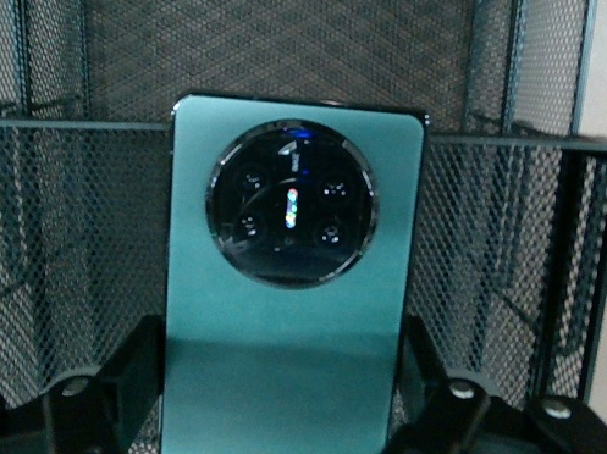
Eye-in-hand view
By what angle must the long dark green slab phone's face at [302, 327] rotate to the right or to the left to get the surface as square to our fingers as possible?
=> Turn it right by 2 deg
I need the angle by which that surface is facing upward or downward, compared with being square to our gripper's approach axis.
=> Down by 4 deg
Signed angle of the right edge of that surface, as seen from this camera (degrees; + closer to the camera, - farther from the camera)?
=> 3
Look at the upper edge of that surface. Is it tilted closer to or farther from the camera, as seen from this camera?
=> Closer
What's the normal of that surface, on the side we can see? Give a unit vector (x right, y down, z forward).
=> (-0.05, 0.31, -0.95)
